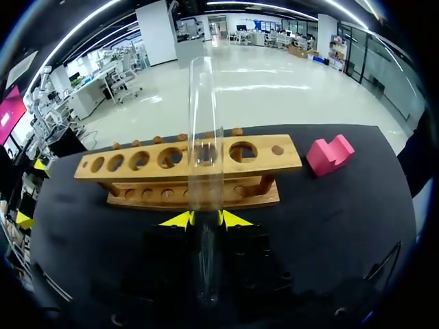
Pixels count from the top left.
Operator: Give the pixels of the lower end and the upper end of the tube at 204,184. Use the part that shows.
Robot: 209,308 and 203,57
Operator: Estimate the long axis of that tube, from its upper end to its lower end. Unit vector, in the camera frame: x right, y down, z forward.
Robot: x=0.03, y=0.99, z=-0.10
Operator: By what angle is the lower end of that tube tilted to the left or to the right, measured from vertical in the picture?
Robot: Right by 1°.
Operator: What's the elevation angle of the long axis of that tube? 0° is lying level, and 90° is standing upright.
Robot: 31°.
